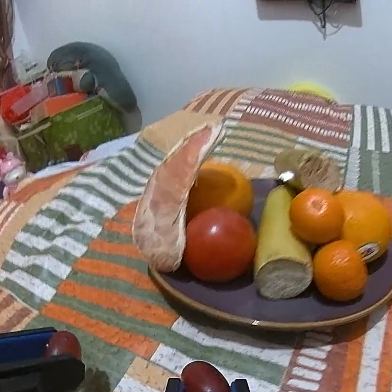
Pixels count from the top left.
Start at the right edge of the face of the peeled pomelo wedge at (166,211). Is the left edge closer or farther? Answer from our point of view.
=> farther
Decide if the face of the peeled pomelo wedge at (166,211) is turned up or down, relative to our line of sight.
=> up
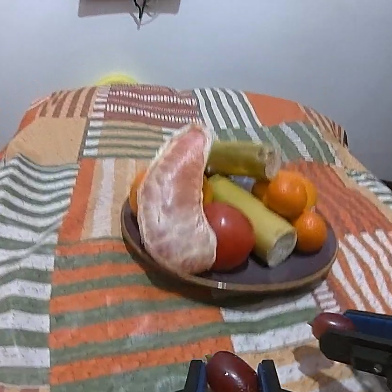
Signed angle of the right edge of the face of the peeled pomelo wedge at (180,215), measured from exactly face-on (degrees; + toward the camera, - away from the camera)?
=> -6
